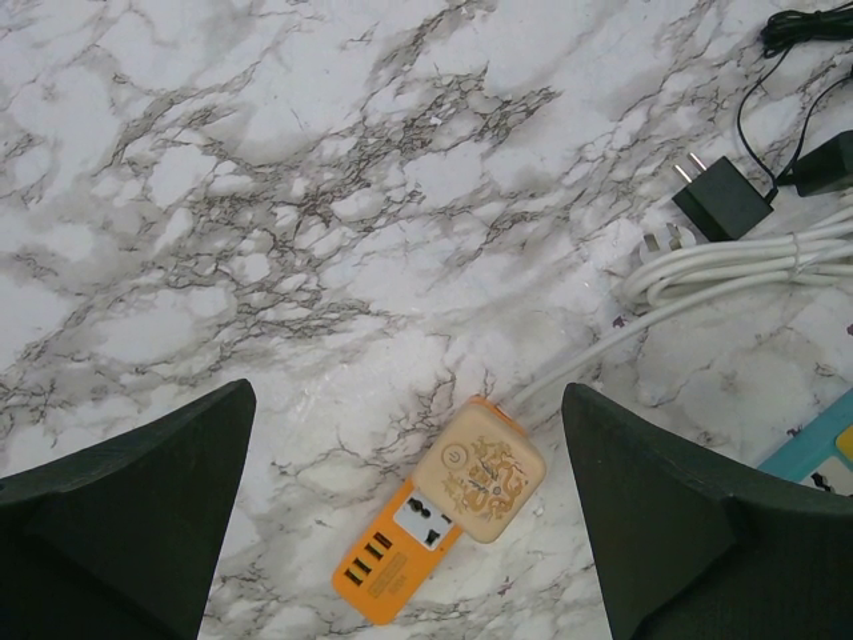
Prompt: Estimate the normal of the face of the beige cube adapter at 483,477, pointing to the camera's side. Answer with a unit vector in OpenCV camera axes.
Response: (-0.12, -0.14, -0.98)

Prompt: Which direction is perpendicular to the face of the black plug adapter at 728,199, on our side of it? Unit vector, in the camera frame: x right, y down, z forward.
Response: (-0.12, -0.07, -0.99)

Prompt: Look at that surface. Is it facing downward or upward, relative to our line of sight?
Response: Upward

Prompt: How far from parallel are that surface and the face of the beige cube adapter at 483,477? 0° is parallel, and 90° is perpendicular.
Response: 4 degrees

